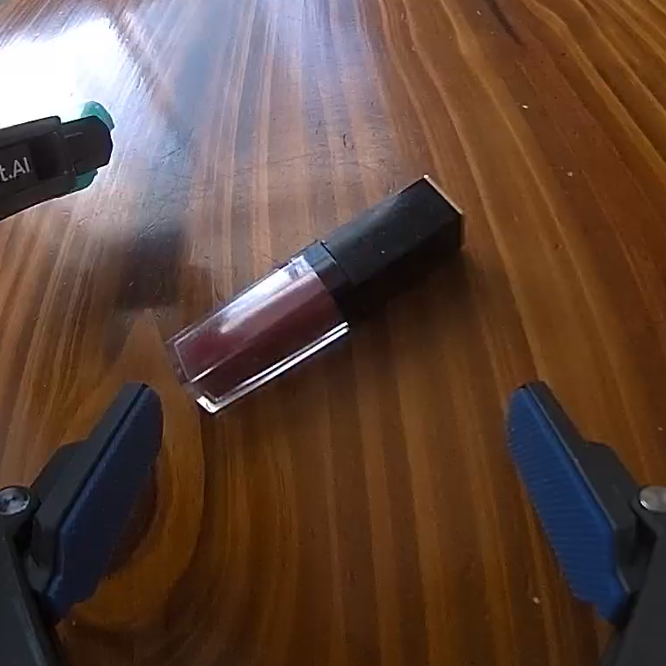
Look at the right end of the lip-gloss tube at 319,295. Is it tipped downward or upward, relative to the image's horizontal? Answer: up
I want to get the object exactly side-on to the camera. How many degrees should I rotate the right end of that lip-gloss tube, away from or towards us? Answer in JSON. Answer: {"turn": "away", "degrees": 1}
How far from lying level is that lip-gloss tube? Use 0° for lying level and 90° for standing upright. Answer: 5°
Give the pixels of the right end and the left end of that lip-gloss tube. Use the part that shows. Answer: 454,203 and 183,385
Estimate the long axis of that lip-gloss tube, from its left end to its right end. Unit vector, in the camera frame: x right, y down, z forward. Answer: (0.83, -0.56, -0.03)
